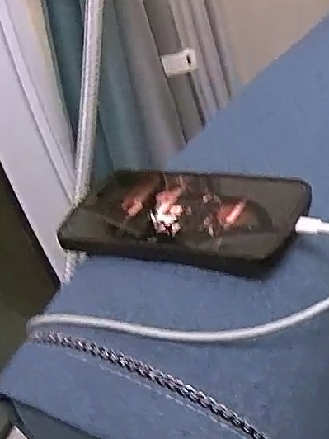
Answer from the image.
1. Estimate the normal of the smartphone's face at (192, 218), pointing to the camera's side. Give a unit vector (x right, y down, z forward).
(-0.29, -0.78, -0.55)
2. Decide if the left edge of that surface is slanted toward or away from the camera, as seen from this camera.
Away.
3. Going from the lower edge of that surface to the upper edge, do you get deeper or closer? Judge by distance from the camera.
Deeper.
